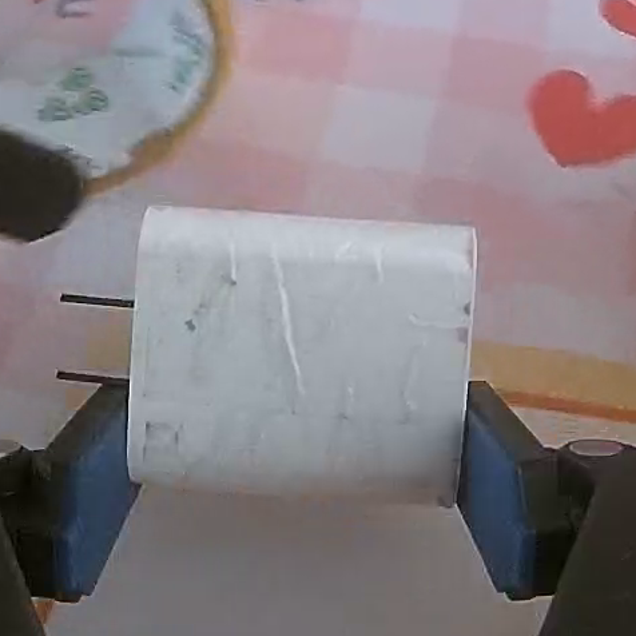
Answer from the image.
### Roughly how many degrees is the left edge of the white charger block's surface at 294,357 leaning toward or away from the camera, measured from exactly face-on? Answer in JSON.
{"direction": "toward", "degrees": 1}

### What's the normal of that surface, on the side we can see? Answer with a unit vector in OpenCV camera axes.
x=0.05, y=-0.03, z=-1.00

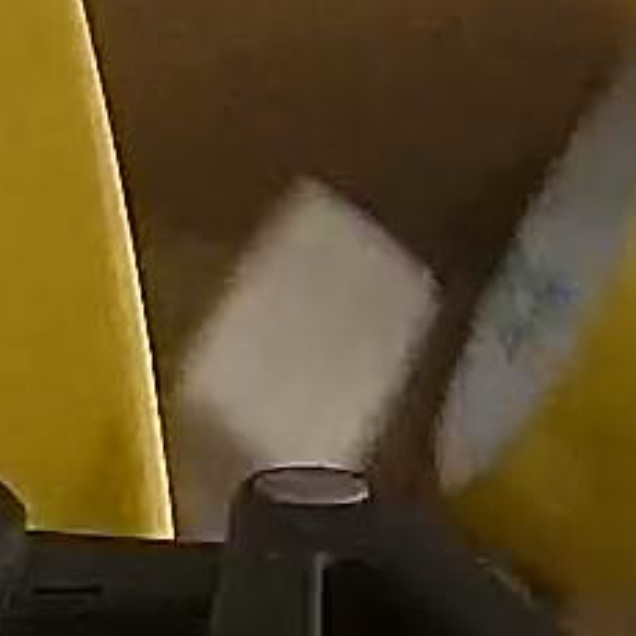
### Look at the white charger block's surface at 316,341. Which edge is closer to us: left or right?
Left.

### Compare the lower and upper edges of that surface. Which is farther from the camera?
Upper.

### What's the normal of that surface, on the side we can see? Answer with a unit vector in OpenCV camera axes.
x=0.48, y=-0.55, z=-0.68

